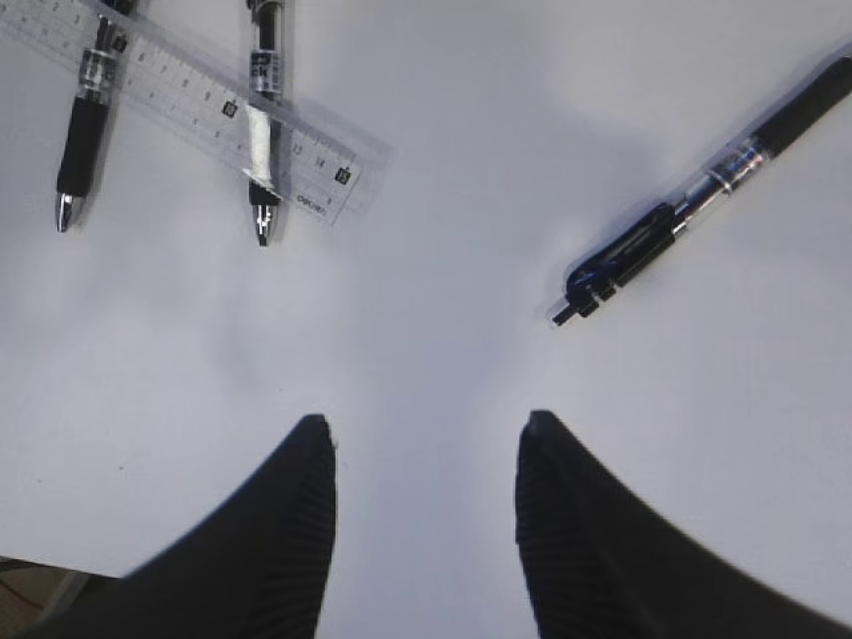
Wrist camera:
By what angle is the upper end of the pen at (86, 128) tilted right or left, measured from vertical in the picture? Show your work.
Ends: upper (111, 20); lower (62, 232)
Result: 13 degrees right.
